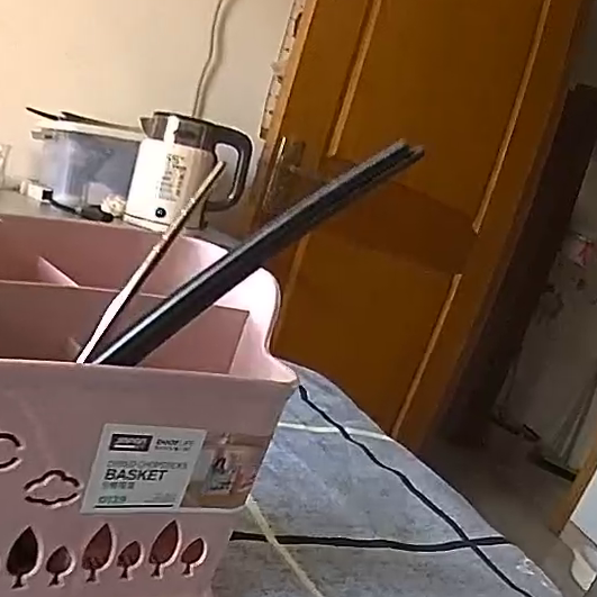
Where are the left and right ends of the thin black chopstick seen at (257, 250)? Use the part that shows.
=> (103, 371) and (417, 142)
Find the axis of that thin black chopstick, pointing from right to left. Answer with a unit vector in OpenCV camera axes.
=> (-0.80, 0.60, 0.07)
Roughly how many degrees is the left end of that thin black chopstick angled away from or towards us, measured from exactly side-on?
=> Away from us by 4°.
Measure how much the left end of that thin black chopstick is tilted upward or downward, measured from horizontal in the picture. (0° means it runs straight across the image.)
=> Downward by 36°.
